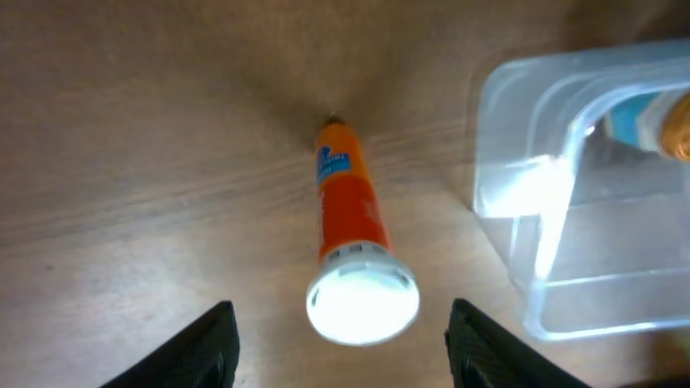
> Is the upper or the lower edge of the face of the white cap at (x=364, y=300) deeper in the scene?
the lower edge
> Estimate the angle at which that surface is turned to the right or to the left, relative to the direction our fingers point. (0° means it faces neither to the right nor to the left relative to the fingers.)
to the right by 2 deg
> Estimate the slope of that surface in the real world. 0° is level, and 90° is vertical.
7 deg
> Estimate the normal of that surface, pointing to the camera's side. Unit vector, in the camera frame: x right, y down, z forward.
x=0.03, y=0.36, z=-0.93
